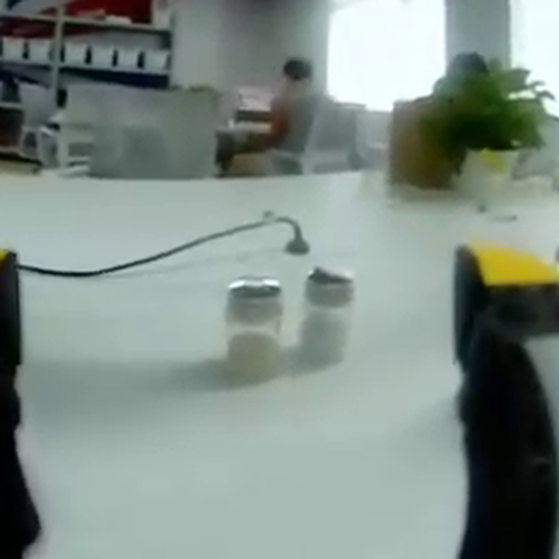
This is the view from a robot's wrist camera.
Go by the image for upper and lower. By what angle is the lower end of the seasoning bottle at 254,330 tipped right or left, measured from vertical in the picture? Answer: right by 1°
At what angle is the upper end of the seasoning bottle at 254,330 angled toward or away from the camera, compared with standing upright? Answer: away by 3°
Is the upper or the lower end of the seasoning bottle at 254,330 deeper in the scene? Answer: lower
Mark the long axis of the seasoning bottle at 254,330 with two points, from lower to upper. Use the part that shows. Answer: 254,381 and 253,278
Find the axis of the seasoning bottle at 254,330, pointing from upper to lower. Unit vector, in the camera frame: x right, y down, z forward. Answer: [0.01, 0.93, 0.37]
